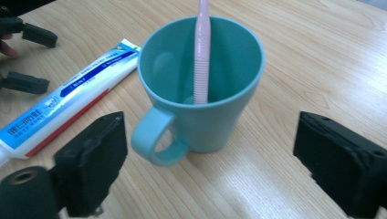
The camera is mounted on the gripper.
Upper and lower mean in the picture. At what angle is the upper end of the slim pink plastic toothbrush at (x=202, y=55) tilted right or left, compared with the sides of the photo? 1 deg right
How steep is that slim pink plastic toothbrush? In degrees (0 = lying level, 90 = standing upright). 41 deg
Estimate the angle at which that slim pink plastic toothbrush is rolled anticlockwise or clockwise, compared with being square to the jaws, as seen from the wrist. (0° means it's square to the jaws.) 1 deg clockwise
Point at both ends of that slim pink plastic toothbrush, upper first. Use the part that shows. (x=203, y=0) and (x=200, y=103)
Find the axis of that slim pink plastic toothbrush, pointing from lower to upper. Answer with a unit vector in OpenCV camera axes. [0.02, -0.99, -0.16]
